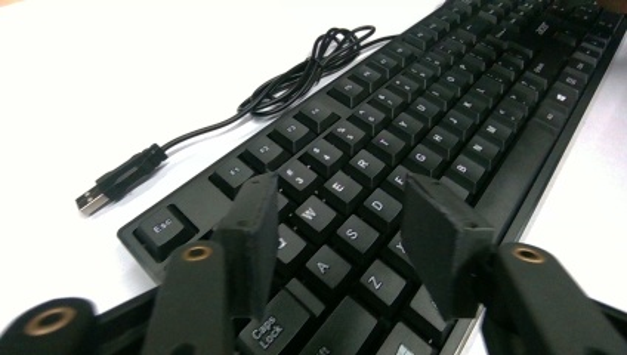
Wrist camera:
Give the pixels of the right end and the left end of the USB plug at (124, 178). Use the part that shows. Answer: (163, 150) and (80, 210)
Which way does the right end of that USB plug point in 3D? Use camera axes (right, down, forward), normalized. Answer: x=0.66, y=-0.64, z=0.40
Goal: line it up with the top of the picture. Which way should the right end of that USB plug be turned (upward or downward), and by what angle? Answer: Turn it 36 degrees down.
